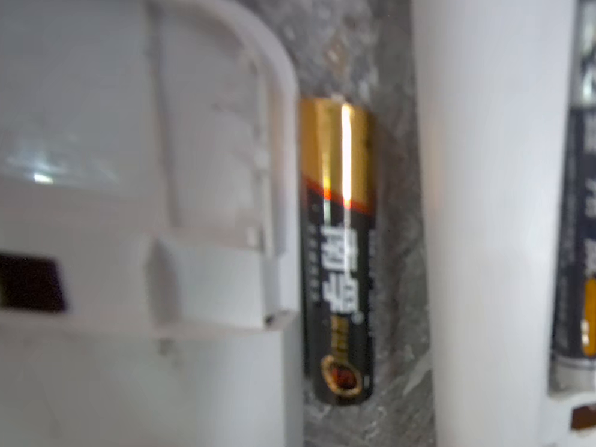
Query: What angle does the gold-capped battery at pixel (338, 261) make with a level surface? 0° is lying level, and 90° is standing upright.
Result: 2 degrees.
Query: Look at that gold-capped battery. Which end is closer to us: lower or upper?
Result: The upper end.
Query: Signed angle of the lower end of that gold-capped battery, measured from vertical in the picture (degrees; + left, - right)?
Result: 0
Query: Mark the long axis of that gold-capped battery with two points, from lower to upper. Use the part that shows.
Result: (339, 404) and (337, 98)
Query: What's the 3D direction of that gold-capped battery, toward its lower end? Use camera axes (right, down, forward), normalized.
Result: [-0.04, 0.99, 0.11]
